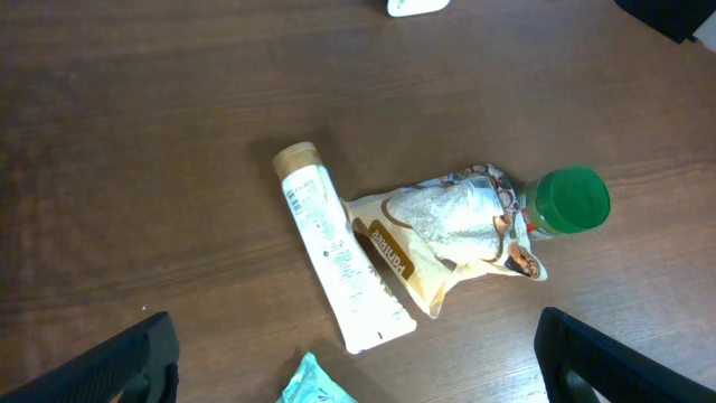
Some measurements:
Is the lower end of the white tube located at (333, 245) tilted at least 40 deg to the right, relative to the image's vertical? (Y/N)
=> N
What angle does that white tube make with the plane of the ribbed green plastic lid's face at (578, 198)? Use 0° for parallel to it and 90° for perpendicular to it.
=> 2 deg.
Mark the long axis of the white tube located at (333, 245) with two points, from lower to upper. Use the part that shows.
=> (379, 347) and (289, 147)
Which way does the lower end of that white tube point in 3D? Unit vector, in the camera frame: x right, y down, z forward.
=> [0.42, 0.90, -0.15]
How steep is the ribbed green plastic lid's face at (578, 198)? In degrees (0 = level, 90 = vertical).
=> 3 deg.
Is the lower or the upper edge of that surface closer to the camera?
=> Lower.
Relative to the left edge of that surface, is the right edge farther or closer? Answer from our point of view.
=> Farther.
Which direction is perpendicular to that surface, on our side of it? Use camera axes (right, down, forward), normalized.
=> [0.16, -0.19, -0.97]
